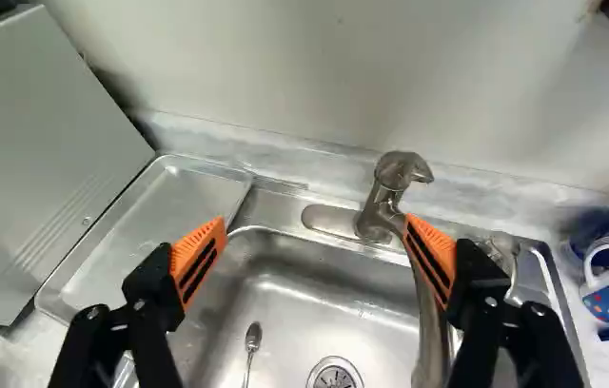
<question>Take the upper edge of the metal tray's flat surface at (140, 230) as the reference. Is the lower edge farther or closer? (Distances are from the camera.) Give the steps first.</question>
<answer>Normal (right, down, forward): x=-0.01, y=-0.54, z=-0.84
Result: closer</answer>
